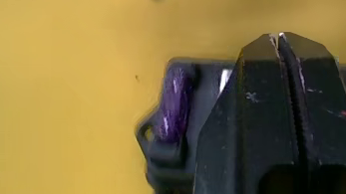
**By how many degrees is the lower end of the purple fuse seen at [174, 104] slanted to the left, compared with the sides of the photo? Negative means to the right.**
10

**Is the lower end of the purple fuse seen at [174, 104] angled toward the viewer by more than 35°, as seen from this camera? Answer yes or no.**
no

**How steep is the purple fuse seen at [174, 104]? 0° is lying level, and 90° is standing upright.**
6°

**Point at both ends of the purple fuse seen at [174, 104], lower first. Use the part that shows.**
[168, 143] and [181, 67]

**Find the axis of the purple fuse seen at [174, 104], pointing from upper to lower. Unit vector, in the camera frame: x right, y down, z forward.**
(-0.14, 0.88, -0.45)

